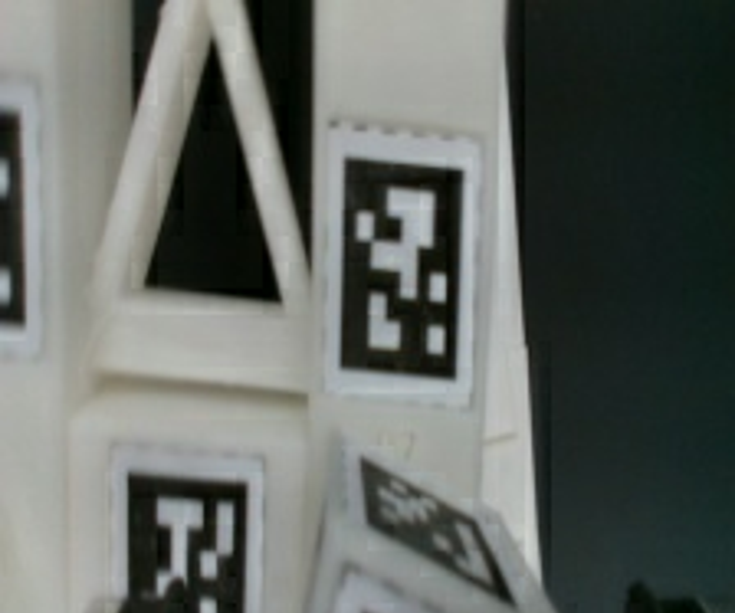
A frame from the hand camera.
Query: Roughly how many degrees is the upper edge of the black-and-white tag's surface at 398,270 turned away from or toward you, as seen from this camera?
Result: toward me by 4°
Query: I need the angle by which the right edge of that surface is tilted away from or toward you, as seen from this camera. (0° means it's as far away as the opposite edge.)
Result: away from me by 6°
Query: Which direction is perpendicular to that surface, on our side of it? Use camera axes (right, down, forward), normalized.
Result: (0.04, 0.11, -0.99)
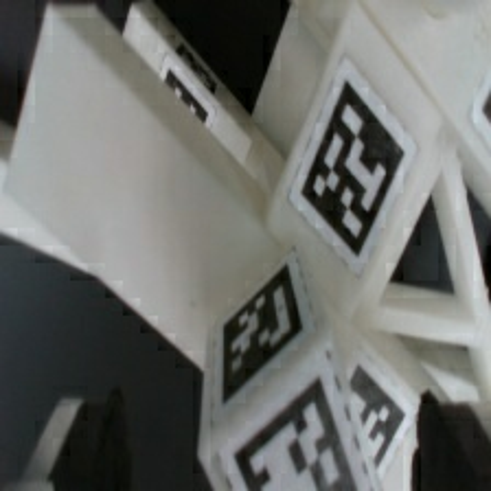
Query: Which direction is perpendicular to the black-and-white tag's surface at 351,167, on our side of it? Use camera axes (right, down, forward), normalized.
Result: (0.04, 0.35, -0.94)
